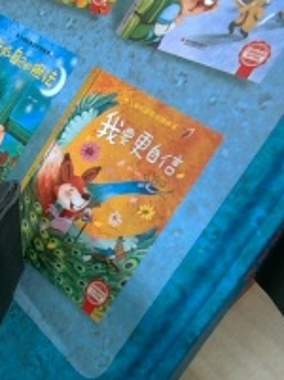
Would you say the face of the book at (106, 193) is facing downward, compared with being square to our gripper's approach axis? no
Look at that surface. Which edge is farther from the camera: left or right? the left edge
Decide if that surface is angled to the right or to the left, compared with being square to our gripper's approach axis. to the left
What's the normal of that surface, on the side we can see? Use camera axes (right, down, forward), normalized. (-0.40, -0.14, -0.91)
